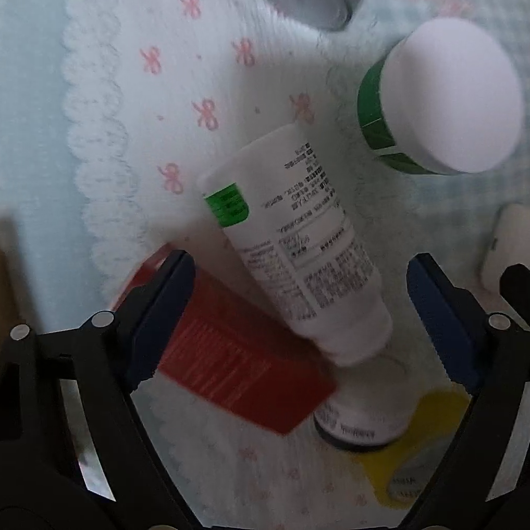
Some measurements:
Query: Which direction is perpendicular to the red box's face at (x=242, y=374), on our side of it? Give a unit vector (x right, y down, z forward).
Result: x=0.11, y=0.22, z=-0.97
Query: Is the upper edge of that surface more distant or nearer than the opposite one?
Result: nearer
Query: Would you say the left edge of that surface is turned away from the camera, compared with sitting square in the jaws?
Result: no
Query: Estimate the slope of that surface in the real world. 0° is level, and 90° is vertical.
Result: 4°
